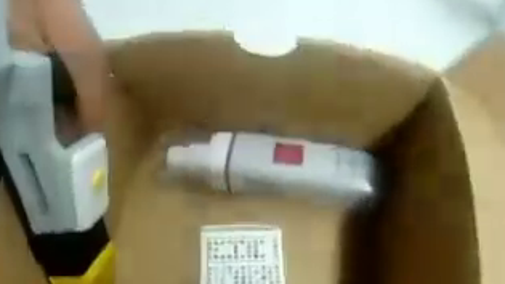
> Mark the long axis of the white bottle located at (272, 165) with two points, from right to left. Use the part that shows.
(377, 179) and (167, 162)
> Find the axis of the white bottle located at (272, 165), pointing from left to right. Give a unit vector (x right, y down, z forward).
(1.00, 0.05, -0.07)
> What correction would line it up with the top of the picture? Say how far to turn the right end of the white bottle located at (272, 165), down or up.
turn it up by 5 degrees
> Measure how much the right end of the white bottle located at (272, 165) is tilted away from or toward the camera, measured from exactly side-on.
toward by 1 degree
